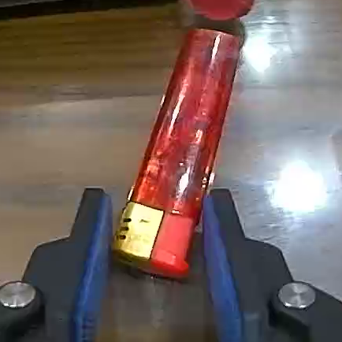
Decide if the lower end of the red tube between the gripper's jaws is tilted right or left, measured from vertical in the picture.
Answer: left
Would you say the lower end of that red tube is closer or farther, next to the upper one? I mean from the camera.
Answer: closer
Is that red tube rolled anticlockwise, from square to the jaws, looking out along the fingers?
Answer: no
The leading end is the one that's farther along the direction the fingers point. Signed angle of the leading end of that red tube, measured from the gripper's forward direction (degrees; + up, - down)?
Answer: 45
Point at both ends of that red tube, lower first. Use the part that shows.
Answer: (143, 270) and (219, 30)
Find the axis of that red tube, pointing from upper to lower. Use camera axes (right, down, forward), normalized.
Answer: (-0.29, 0.90, -0.32)
